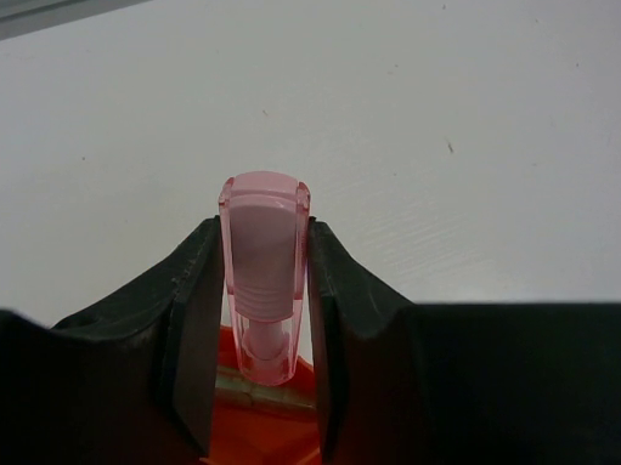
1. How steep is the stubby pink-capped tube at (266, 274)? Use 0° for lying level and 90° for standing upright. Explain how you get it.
Ends: upper (261, 171); lower (272, 385)
Axis, lower to upper (right, down, forward): x=0.02, y=-0.73, z=-0.68
Up: x=0.01, y=-0.34, z=-0.94
Result: 63°
